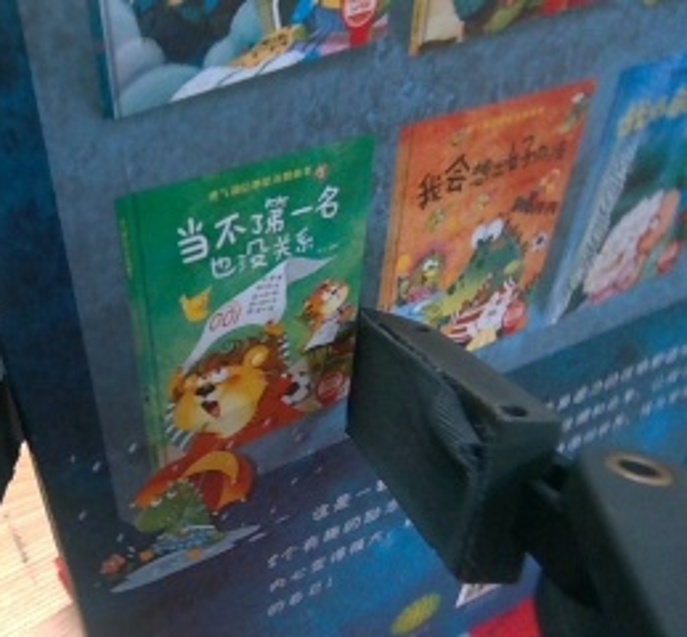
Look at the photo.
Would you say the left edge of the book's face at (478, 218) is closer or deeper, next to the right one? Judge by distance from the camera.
closer

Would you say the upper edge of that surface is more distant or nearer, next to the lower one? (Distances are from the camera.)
nearer

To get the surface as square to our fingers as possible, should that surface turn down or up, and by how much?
turn it 9 degrees up

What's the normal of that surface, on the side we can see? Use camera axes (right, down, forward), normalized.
[0.63, 0.42, -0.65]

